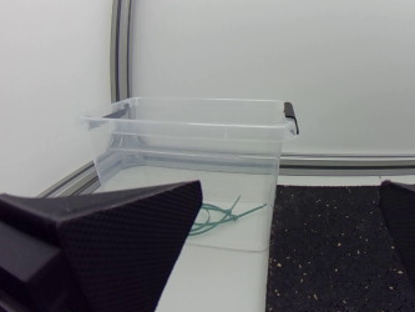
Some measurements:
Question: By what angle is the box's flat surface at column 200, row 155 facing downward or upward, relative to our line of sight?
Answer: Downward by 39°

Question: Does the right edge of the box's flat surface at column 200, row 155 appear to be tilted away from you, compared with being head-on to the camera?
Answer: No

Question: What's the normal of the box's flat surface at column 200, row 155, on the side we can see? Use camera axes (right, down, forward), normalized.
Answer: x=-0.24, y=0.61, z=-0.75

